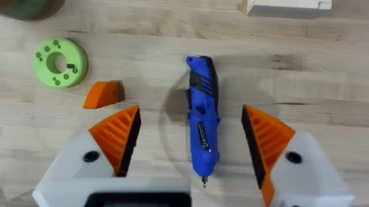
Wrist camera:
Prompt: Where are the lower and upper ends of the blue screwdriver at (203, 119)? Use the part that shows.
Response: (204, 187) and (202, 56)

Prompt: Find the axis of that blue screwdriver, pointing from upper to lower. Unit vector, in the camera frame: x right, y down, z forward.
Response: [0.02, 1.00, 0.04]

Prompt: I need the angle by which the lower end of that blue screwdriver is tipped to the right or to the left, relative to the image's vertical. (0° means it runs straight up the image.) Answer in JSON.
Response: {"direction": "right", "degrees": 1}

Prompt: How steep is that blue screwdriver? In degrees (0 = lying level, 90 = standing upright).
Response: 3 degrees

